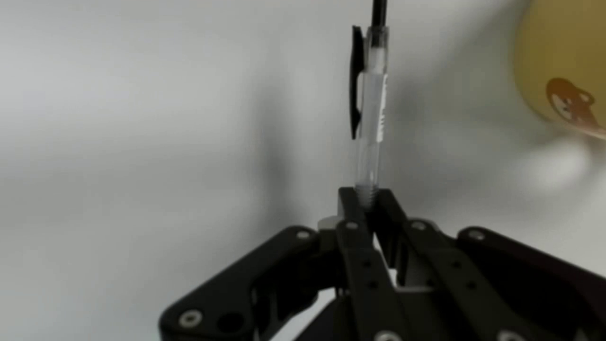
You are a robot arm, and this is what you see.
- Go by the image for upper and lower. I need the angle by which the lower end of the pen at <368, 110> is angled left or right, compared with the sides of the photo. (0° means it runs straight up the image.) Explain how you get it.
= Ends: lower <365, 210>; upper <371, 0>
Result: left by 2°
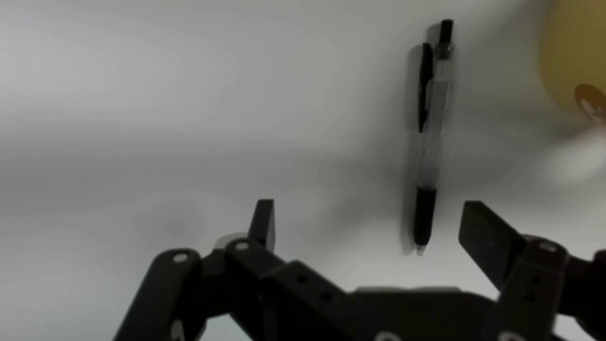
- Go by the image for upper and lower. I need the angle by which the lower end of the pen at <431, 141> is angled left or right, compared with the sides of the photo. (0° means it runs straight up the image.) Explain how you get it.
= Ends: lower <421, 255>; upper <441, 19>
Result: left by 5°
